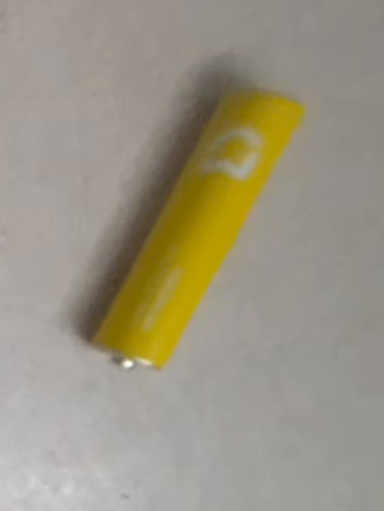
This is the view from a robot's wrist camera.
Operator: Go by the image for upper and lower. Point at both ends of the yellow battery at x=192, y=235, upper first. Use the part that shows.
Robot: x=269, y=93 and x=123, y=364
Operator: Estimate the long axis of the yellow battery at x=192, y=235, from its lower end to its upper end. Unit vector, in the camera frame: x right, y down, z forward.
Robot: (0.37, -0.92, 0.11)
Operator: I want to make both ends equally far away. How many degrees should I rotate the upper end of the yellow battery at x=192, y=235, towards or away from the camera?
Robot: Turn it towards the camera by 7 degrees
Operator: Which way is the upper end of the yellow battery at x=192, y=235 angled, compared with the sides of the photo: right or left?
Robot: Right
